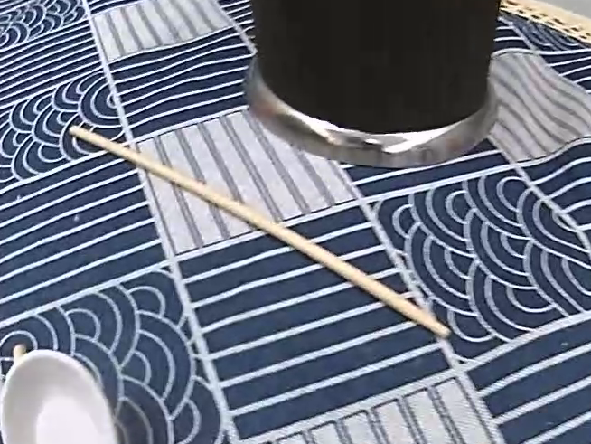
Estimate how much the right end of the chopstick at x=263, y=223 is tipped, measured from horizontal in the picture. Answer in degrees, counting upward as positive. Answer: -29
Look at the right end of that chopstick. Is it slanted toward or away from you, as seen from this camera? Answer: toward
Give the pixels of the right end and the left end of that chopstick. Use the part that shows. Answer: x=448, y=335 and x=69, y=127
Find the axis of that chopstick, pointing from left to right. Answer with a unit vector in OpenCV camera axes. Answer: (0.80, 0.44, -0.42)
